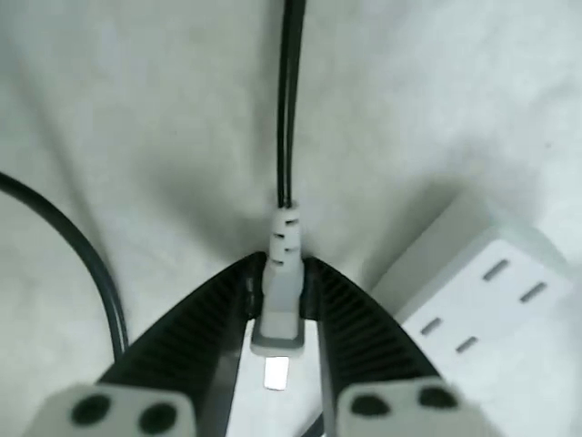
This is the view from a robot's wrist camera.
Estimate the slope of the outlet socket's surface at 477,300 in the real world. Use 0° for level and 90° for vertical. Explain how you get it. Normal (right, down, forward): x=-0.01, y=0.49, z=-0.87
Up: x=-0.03, y=0.48, z=-0.88
Result: 2 degrees
